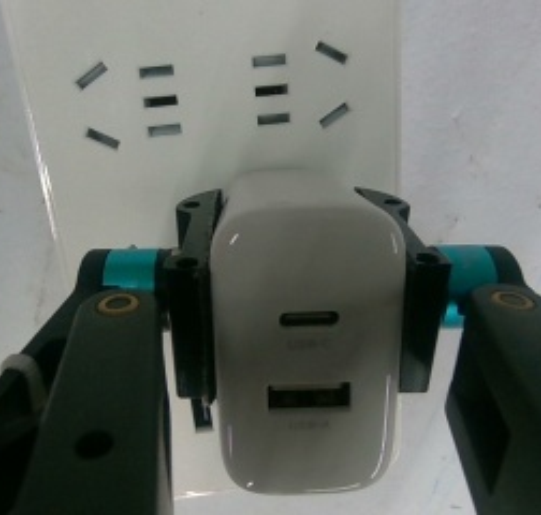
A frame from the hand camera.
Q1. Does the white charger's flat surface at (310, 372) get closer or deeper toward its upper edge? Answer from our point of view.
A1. closer

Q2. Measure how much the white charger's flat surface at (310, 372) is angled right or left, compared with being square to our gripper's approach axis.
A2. 0°

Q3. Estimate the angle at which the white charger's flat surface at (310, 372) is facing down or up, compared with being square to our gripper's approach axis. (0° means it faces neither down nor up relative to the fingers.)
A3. 2° down

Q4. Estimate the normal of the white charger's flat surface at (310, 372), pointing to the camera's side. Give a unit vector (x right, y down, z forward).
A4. (0.04, 0.33, -0.94)

